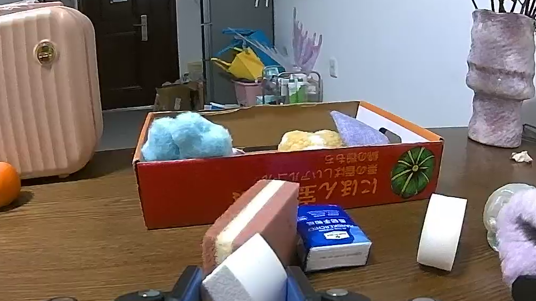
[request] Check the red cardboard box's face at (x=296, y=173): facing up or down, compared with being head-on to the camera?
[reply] Down
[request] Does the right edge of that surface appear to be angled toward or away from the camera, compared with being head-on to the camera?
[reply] Away
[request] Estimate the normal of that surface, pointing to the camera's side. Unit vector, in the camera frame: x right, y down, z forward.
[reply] (0.22, 0.36, -0.91)
